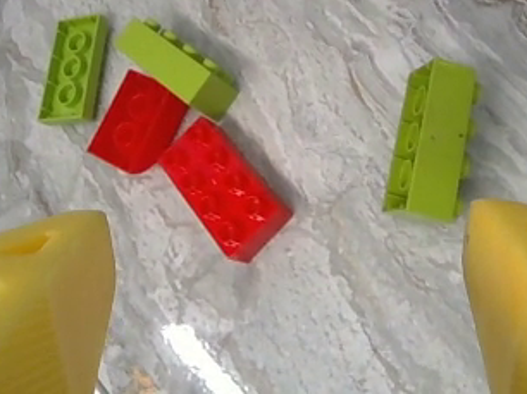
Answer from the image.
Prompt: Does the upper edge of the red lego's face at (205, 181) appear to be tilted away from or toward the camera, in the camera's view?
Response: away

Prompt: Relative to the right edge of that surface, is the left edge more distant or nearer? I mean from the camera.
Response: more distant

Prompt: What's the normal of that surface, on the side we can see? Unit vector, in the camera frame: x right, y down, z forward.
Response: (-0.38, -0.16, -0.91)

